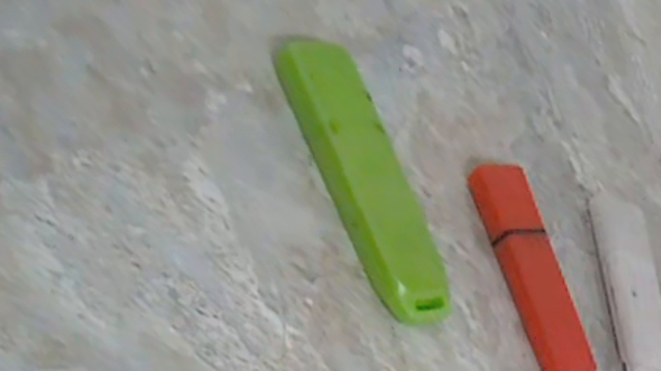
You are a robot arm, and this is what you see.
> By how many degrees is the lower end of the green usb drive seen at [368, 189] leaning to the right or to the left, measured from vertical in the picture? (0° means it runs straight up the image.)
25° right
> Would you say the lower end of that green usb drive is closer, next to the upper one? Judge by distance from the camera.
yes
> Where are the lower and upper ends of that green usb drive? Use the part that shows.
[429, 322] and [298, 36]
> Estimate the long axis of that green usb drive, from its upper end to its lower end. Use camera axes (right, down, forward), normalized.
x=0.39, y=0.87, z=-0.29
